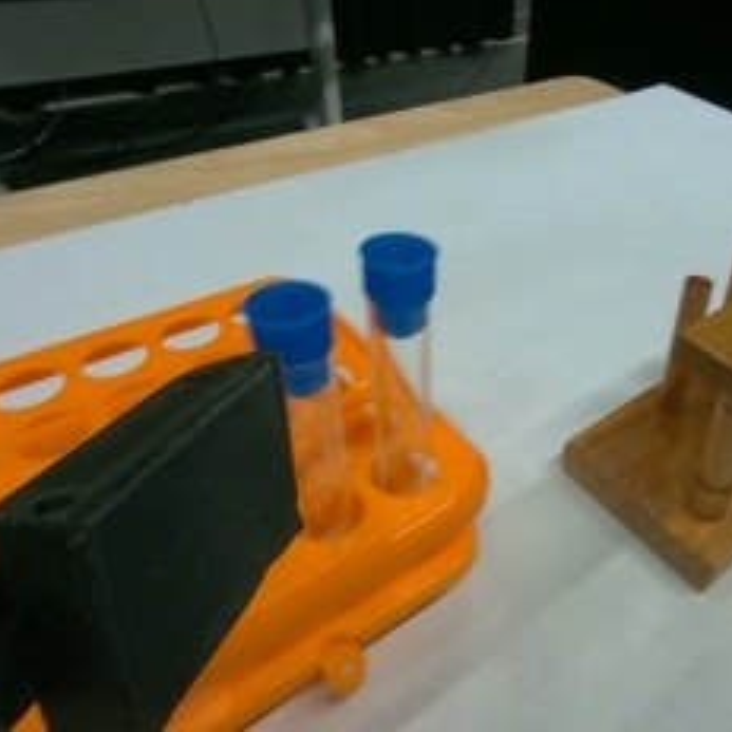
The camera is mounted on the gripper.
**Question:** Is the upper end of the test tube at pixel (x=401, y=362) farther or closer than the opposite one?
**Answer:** Closer

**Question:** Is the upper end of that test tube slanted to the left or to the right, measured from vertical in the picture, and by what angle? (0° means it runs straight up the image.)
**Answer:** 2 degrees to the left

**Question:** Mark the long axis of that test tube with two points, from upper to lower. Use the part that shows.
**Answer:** (x=396, y=232) and (x=406, y=493)

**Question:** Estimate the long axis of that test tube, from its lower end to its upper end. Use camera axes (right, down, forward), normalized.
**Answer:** [-0.06, -0.76, -0.65]

